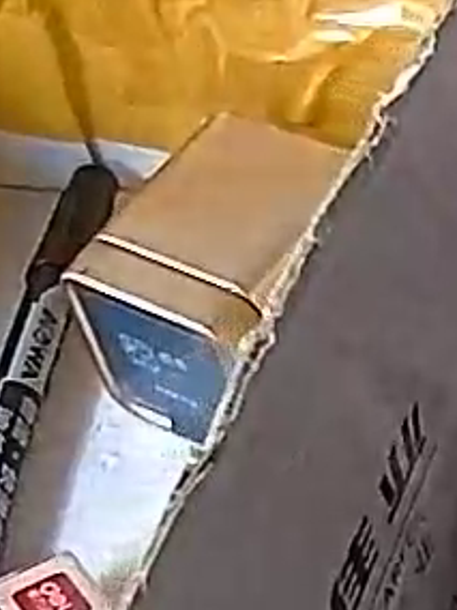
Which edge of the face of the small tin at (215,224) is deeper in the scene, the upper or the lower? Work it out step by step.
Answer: Normal (right, down, forward): (-0.21, -0.66, -0.72)
Result: The upper edge.
